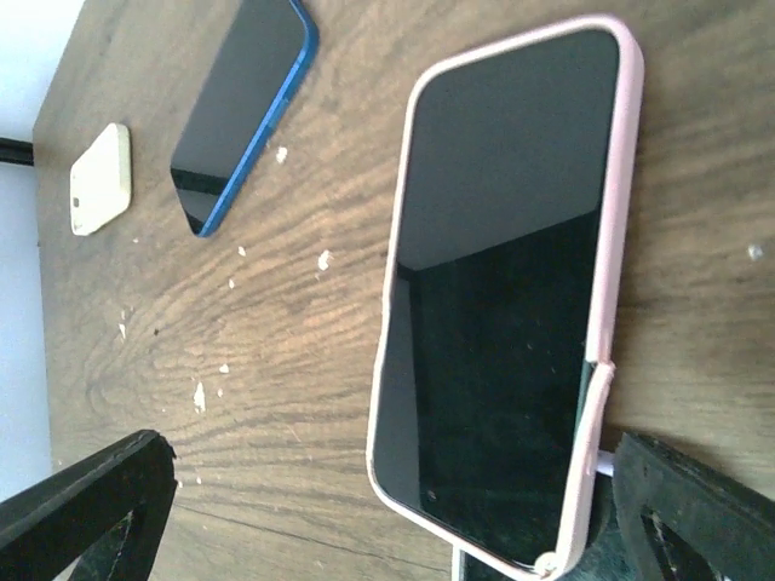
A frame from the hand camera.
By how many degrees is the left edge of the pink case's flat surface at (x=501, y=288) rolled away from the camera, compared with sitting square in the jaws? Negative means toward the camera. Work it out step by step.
Normal (right, down, forward): [-0.72, -0.05, -0.69]
Line between the fingertips: [1.00, 0.00, -0.01]
Result: 45

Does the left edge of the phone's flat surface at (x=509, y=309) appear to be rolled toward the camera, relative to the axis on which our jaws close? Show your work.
Normal (right, down, forward): [-0.72, -0.05, -0.69]
Line between the fingertips: [1.00, 0.00, -0.01]
Result: nope

